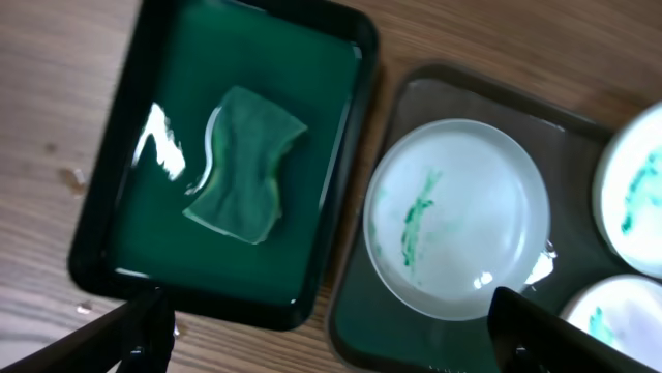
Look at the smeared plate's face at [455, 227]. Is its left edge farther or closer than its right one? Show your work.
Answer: Normal (right, down, forward): (0.14, 0.02, -0.99)
Result: Closer.
